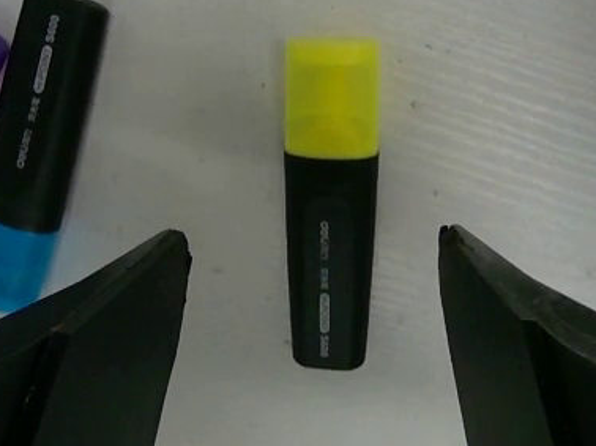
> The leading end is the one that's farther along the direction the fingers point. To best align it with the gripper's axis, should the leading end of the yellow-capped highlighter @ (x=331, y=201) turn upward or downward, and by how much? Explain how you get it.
Ends: upper (x=336, y=39); lower (x=326, y=369)
Axis, lower to upper (right, down, forward): (0.01, -0.92, -0.40)
Fingers: (0.03, -0.83, 0.56)
Result: Turn it 58 degrees down.
